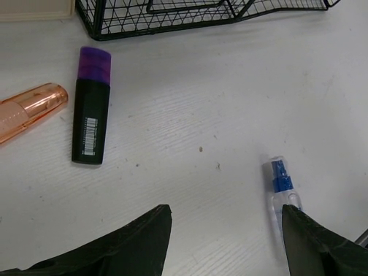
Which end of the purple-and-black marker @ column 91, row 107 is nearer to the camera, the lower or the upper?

The lower end

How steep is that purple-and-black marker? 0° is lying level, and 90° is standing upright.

3°

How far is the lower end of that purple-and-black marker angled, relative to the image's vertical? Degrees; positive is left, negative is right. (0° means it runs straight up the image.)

5

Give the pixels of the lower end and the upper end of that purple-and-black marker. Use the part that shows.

column 86, row 163 and column 96, row 48

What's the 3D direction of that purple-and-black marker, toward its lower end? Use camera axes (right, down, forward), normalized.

(-0.04, 0.96, -0.29)

